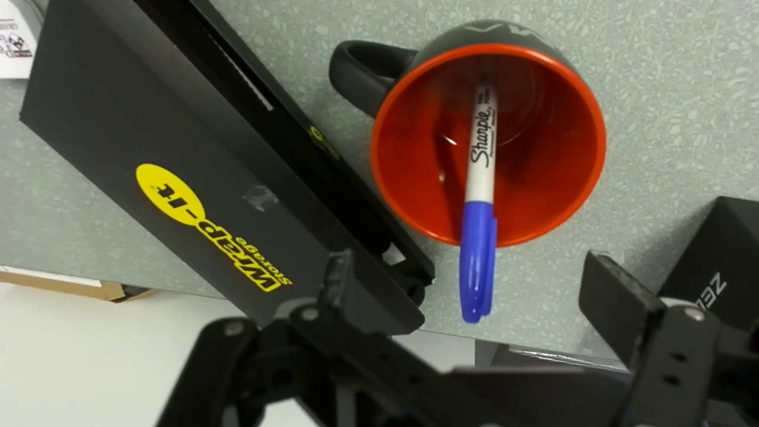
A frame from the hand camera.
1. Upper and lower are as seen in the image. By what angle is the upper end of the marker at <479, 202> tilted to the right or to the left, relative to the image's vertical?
3 degrees right
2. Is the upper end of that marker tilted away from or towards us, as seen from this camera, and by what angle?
16 degrees away
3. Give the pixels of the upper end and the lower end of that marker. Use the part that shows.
<486, 79> and <473, 323>
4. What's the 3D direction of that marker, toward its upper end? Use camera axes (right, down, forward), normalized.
x=0.10, y=-0.97, z=0.22
